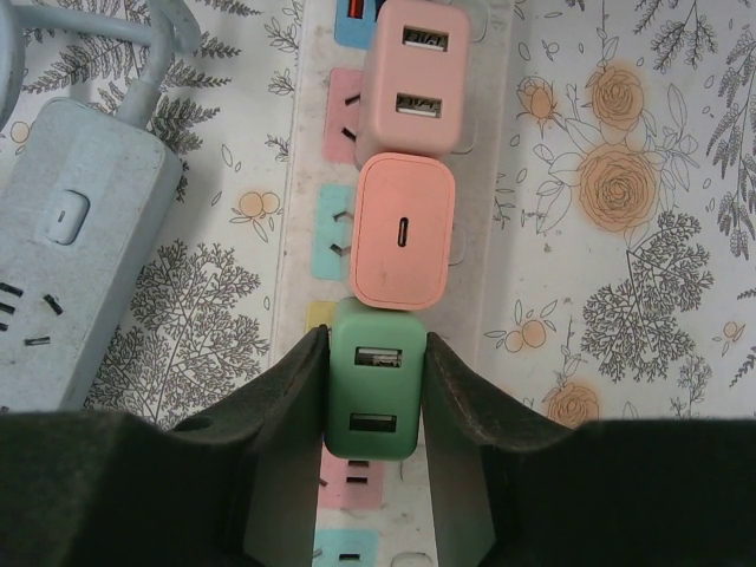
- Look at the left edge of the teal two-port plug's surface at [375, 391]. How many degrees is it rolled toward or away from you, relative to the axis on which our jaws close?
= toward by 7 deg
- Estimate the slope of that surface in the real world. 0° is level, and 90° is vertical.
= 2 deg
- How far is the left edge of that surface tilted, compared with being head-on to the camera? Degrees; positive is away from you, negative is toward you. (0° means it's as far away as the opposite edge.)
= -6
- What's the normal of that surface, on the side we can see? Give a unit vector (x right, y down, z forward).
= x=0.11, y=0.03, z=-0.99
